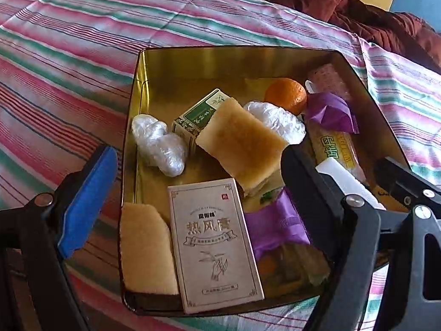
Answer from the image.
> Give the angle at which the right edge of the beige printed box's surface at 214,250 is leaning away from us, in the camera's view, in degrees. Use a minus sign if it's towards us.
4
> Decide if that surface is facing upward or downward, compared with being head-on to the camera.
upward
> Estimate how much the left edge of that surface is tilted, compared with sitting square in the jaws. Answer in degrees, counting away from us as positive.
0
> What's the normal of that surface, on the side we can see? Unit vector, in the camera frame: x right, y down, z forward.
[0.07, -0.46, -0.89]
